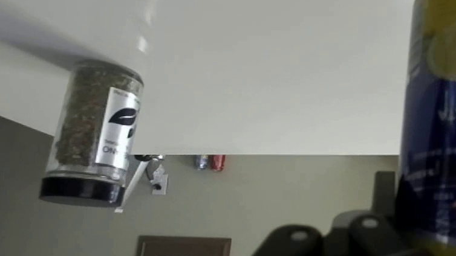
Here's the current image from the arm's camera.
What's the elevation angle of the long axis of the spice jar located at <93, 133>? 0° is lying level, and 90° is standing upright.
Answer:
87°
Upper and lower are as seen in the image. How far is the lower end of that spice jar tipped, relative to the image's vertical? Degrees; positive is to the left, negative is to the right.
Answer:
9
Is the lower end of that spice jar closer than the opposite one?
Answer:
Yes
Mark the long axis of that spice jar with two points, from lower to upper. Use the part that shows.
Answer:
<81, 205> and <105, 62>
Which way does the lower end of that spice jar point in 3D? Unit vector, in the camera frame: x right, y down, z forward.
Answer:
[-0.09, 0.96, -0.25]
